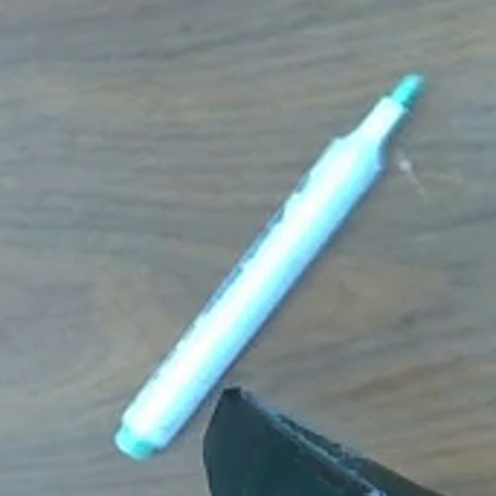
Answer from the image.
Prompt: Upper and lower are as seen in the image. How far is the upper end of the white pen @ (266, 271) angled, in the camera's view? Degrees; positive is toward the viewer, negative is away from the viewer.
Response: 7

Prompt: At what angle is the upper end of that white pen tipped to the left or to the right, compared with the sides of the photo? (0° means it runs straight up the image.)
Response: to the right by 38°

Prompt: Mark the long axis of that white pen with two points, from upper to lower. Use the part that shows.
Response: (417, 75) and (126, 453)

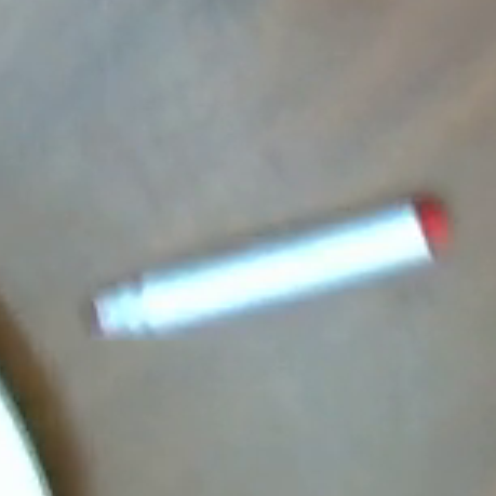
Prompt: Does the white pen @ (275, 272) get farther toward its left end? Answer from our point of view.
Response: yep

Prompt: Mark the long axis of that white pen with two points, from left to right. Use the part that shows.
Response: (94, 319) and (451, 227)

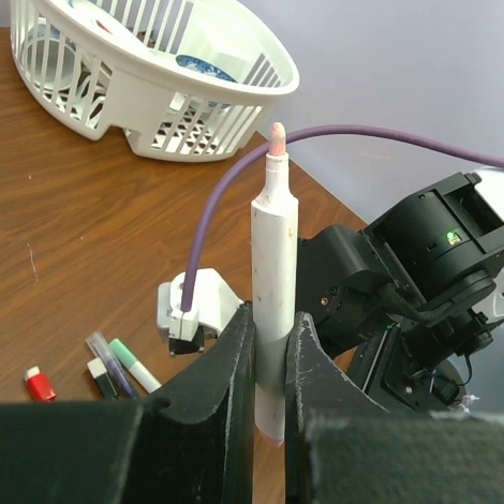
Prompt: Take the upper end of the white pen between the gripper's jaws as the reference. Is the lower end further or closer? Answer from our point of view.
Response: further

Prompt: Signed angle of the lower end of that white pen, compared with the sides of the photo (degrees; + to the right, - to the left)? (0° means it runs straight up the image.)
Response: -1

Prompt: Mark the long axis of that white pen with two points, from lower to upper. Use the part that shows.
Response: (270, 445) and (277, 123)

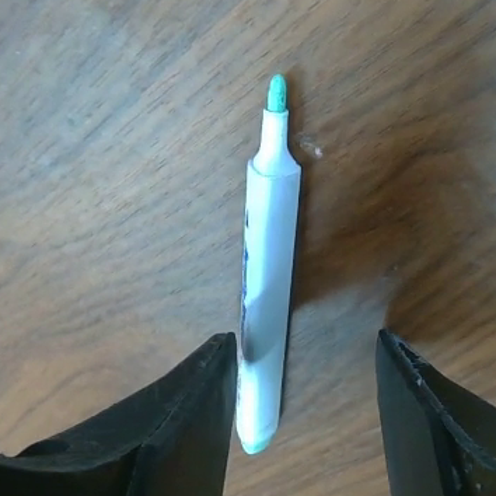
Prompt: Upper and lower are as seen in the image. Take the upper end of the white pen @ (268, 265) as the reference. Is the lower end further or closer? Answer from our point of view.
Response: further

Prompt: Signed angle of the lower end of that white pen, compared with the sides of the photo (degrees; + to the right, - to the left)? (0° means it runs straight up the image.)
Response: -4

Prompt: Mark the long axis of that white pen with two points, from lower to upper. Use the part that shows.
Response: (255, 453) and (282, 75)

